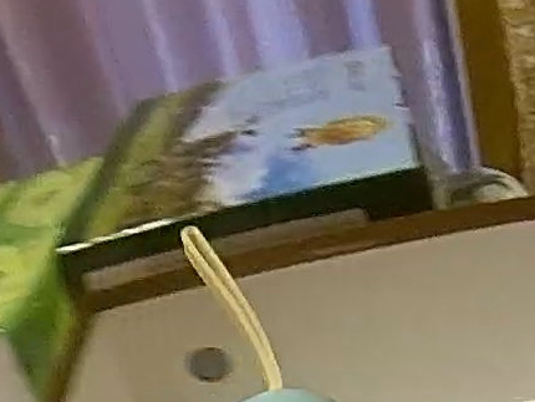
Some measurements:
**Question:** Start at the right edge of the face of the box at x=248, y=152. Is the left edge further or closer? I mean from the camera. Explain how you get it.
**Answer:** Normal (right, down, forward): [-0.26, -0.89, -0.38]
Result: further

